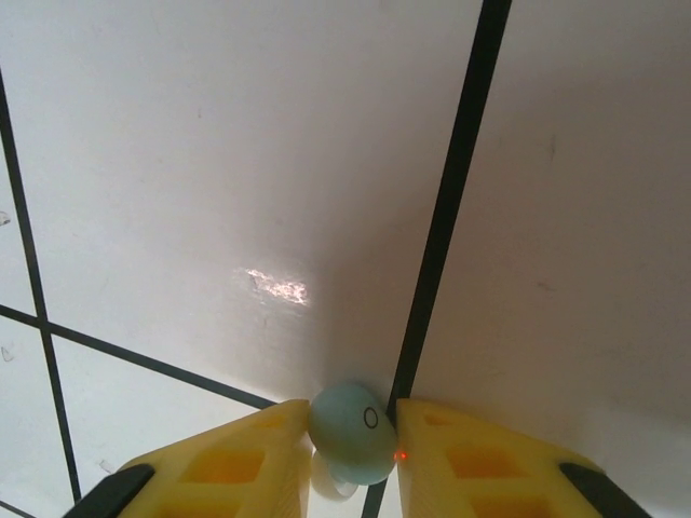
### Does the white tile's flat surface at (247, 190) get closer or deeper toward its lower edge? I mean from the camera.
deeper

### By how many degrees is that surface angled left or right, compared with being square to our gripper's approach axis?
17 deg left

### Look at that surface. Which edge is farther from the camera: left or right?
left

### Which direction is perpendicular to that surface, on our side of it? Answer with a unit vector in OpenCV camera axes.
[-0.30, 0.36, -0.88]

